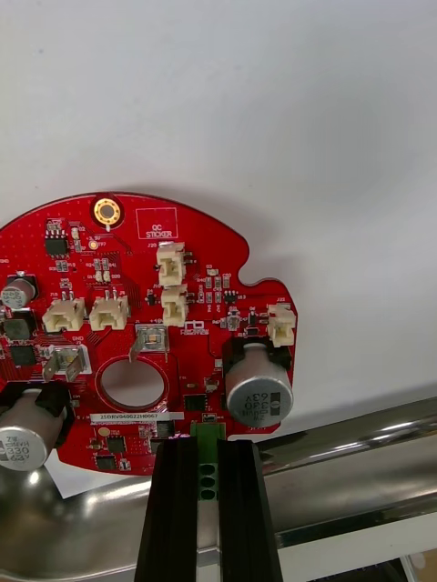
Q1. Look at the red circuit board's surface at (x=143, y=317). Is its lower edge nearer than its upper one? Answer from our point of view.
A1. no

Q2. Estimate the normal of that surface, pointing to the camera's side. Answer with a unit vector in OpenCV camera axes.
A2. (0.09, 0.44, -0.90)

